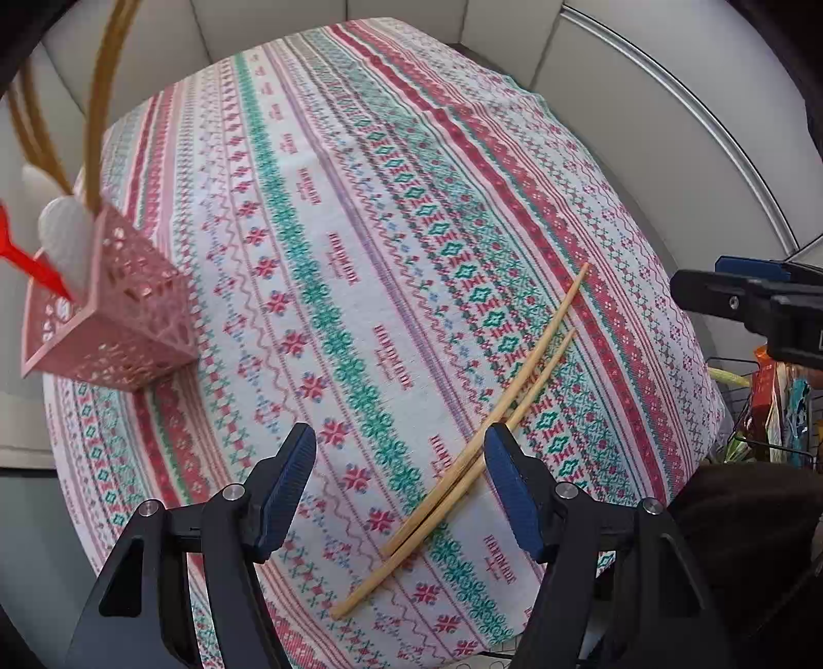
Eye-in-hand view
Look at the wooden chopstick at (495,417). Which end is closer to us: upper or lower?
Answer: lower
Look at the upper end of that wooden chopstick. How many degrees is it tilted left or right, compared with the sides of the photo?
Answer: right by 35°
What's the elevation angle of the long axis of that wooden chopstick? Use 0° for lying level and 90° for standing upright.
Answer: 1°
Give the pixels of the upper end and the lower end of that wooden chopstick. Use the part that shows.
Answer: (587,262) and (382,556)
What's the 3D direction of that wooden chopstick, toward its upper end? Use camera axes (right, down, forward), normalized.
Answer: [0.61, -0.75, 0.26]
